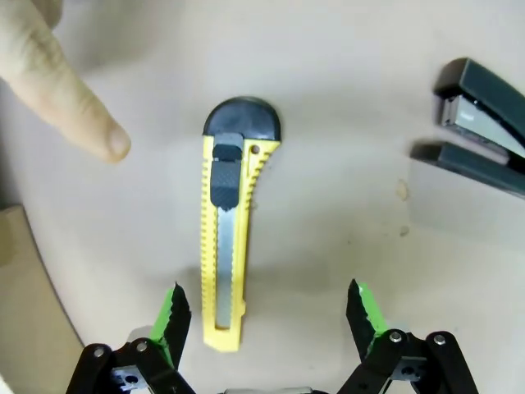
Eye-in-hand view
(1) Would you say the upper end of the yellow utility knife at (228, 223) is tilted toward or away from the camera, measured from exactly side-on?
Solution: Toward.
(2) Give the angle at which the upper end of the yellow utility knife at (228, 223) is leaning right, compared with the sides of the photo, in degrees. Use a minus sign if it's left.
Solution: 5
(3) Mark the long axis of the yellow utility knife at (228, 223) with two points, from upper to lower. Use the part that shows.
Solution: (242, 96) and (218, 351)
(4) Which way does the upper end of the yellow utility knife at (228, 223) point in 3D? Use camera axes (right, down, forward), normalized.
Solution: x=0.13, y=-0.95, z=-0.29
